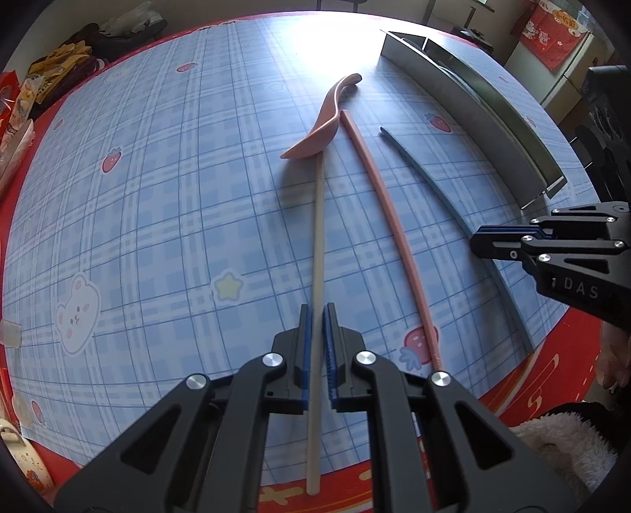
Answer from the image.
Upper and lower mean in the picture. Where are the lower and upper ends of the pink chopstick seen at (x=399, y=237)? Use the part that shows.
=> (x=438, y=370) and (x=342, y=109)
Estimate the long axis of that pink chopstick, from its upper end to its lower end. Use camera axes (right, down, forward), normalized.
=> x=0.24, y=0.93, z=-0.28
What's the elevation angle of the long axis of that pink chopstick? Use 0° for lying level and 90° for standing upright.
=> 0 deg
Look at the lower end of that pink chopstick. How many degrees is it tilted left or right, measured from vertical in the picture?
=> 20 deg right
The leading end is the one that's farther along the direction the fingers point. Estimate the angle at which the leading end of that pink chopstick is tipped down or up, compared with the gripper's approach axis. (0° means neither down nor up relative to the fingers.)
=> 57 deg up
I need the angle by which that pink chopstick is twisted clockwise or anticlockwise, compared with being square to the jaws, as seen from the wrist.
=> 17 deg anticlockwise
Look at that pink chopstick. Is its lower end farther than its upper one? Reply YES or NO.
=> NO
